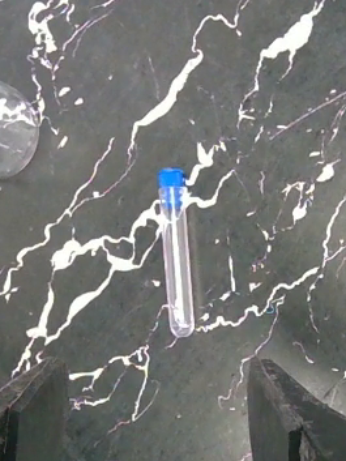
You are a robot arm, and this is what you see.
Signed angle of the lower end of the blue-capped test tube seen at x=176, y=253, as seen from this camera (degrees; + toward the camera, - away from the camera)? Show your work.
Ends: lower x=182, y=336; upper x=169, y=168
Axis, upper to lower (right, down, forward): (0.08, 0.99, -0.10)
Result: 3
